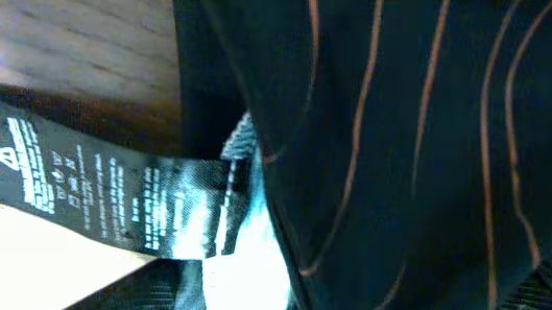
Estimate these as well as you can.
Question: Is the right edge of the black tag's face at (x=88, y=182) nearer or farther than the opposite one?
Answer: Nearer.

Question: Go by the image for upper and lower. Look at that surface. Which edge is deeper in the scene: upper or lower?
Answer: The lower edge.

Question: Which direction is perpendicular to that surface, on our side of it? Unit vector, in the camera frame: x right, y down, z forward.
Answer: [-0.25, 0.46, -0.85]

